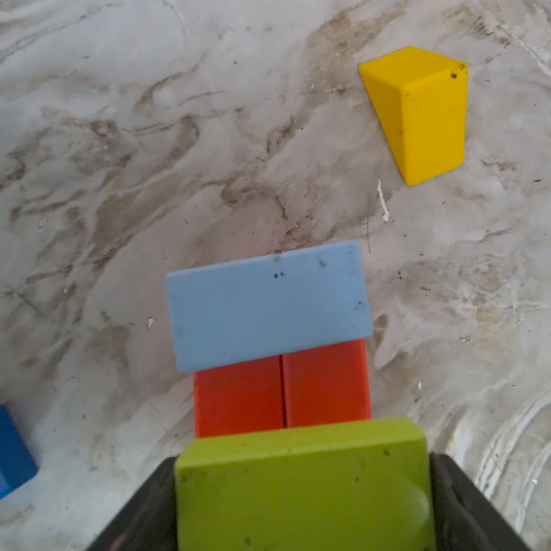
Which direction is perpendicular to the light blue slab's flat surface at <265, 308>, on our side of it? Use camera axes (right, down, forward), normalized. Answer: [-0.04, -0.08, -1.00]
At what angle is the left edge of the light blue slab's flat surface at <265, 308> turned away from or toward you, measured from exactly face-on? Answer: 4° away from me
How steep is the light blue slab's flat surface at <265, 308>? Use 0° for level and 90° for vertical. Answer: 1°
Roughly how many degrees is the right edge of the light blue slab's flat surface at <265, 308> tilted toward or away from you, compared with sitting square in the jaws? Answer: 3° away from me
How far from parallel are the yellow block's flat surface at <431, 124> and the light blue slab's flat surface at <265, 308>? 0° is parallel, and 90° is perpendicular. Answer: 45°
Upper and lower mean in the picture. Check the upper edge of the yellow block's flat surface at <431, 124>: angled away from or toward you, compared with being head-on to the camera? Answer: toward me
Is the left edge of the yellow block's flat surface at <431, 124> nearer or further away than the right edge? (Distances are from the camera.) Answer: nearer
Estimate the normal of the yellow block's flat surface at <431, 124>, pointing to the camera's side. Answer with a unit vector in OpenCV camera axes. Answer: [0.22, 0.59, -0.77]
